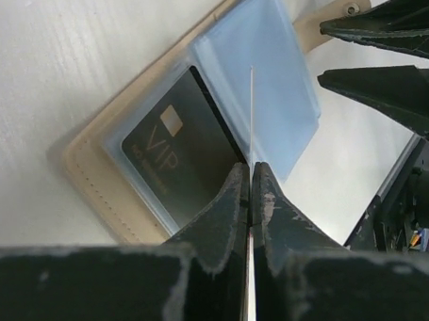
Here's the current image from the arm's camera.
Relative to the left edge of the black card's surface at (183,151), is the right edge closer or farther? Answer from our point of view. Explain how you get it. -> Normal (right, down, forward): [0.77, 0.01, -0.64]
Result: Farther.
